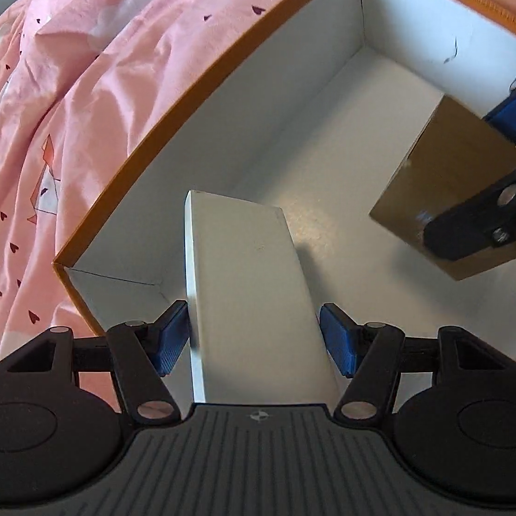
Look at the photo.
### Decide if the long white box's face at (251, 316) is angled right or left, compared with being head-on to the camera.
Right.

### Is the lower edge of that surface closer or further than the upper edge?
Closer.

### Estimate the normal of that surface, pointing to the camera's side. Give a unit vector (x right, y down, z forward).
x=0.27, y=-0.64, z=-0.72

